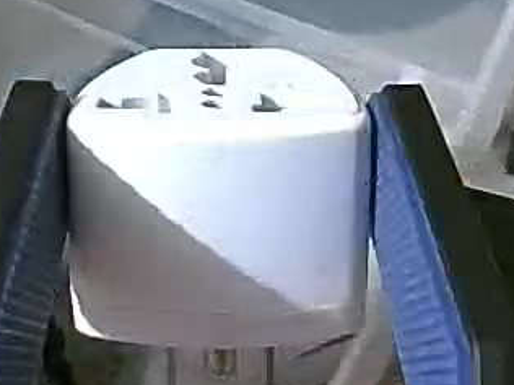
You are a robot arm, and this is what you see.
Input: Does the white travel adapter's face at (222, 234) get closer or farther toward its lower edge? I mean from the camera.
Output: Farther.
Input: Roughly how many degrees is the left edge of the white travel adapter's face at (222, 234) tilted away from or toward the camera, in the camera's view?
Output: 3 degrees away from the camera.
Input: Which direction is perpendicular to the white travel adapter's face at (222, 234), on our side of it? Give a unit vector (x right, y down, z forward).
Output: x=-0.01, y=0.46, z=-0.89
